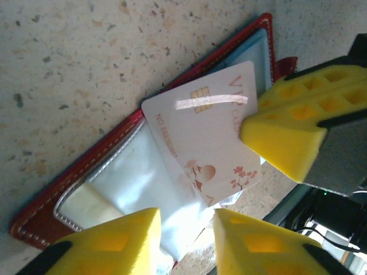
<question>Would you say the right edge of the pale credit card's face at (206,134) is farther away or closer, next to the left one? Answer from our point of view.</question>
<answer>farther away</answer>
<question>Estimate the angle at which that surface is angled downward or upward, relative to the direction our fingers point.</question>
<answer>downward by 3 degrees</answer>
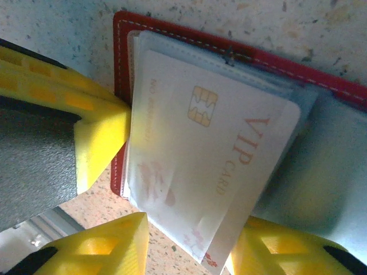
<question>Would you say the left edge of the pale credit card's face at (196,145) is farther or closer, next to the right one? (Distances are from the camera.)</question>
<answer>farther</answer>
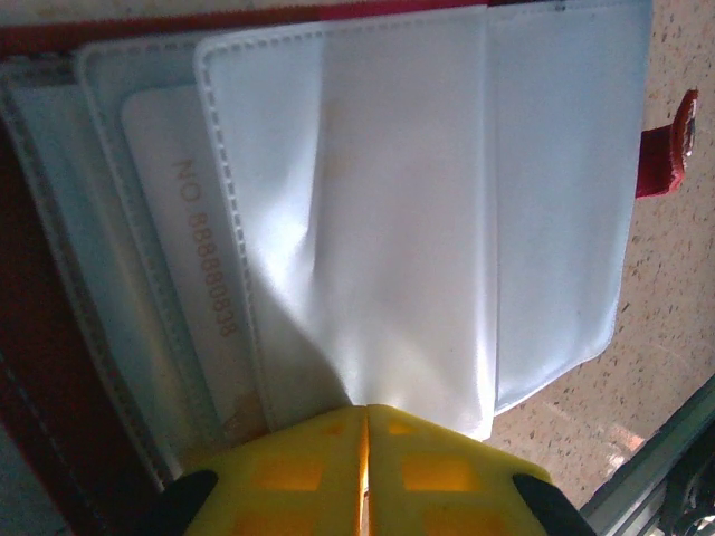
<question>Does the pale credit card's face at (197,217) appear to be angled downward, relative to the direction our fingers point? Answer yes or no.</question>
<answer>no</answer>
